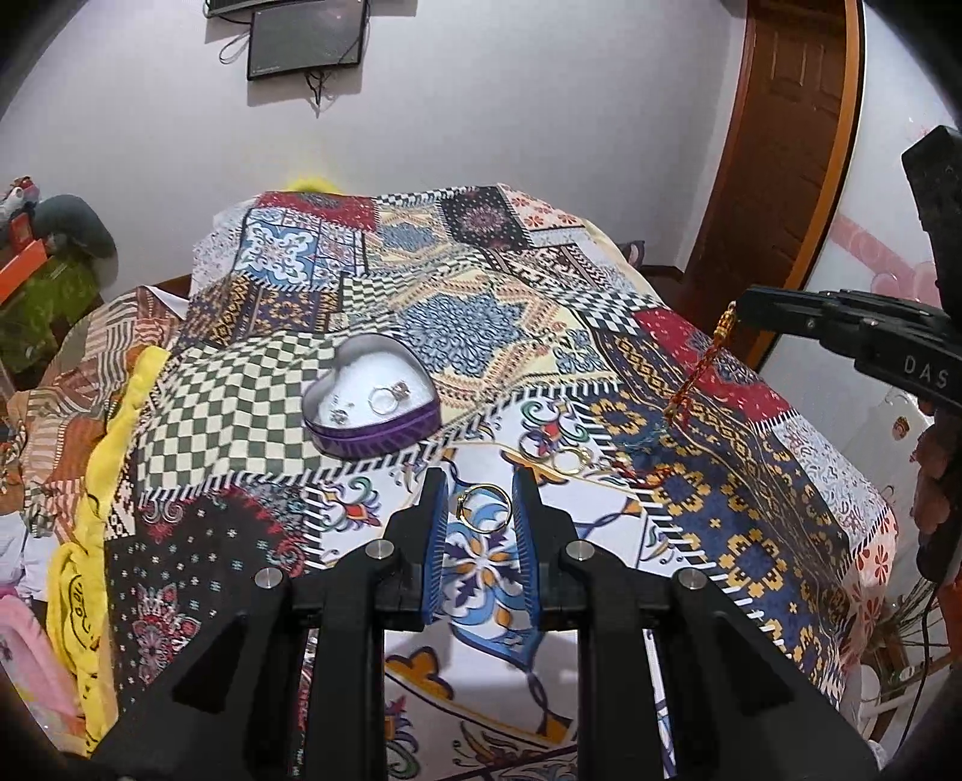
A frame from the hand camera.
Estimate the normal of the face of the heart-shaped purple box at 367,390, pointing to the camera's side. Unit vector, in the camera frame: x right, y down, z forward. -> (-0.05, -0.65, -0.75)
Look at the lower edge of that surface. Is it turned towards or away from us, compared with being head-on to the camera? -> towards
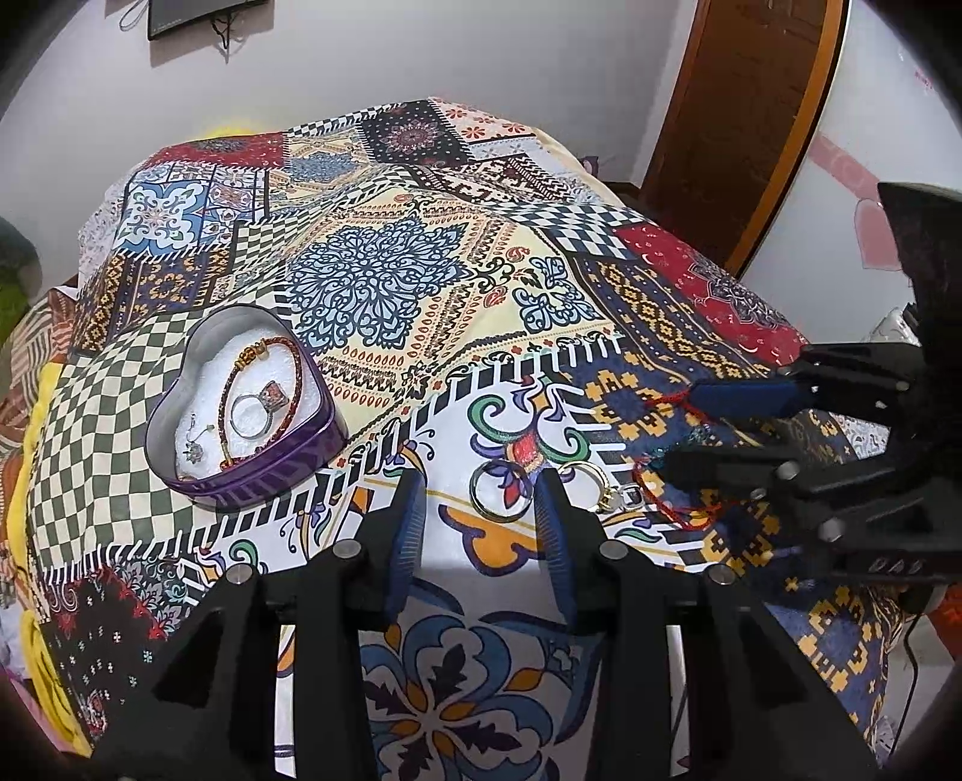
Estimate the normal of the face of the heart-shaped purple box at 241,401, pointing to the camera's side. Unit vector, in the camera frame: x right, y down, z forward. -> (0.02, -0.52, -0.86)
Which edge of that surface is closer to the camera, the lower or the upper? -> lower
